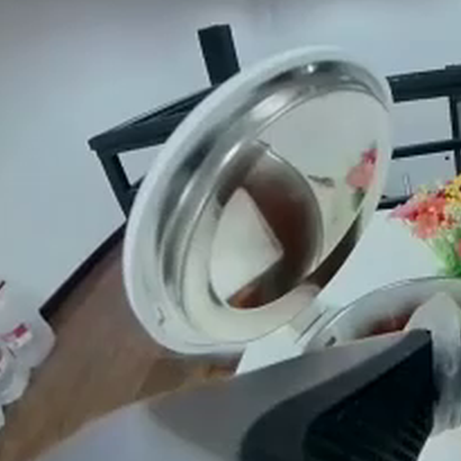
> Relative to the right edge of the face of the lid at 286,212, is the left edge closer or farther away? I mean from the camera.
closer
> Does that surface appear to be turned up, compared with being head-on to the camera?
nope
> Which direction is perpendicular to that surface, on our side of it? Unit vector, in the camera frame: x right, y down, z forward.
(0.54, 0.53, -0.65)
